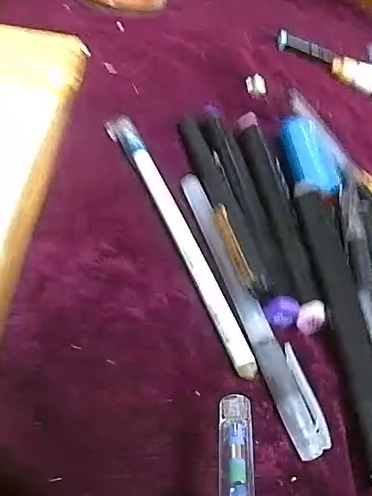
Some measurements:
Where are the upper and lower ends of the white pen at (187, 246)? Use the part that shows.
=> (118, 116) and (253, 378)
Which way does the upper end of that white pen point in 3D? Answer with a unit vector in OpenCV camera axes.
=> x=-0.37, y=-0.73, z=0.57
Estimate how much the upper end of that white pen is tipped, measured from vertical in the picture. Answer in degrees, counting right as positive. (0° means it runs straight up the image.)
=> -27
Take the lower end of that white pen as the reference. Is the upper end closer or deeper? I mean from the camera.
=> Deeper.
